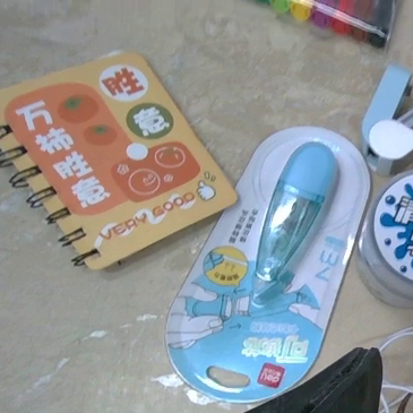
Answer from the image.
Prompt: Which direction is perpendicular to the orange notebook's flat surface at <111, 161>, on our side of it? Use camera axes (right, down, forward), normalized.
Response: (-0.15, -0.33, -0.93)

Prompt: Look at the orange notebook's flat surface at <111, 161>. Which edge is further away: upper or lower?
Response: Upper.

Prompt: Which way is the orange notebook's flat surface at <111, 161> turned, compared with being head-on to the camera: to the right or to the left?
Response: Left.

